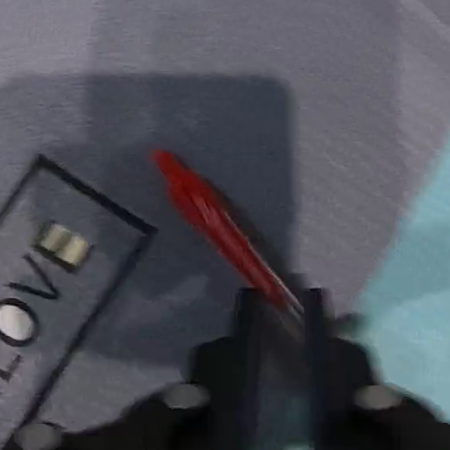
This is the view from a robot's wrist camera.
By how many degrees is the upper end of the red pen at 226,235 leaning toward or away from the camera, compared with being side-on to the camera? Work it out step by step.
Ends: upper 154,150; lower 299,318
Axis, lower to upper (right, down, forward): x=-0.65, y=-0.76, z=-0.10
Result: toward the camera by 7 degrees
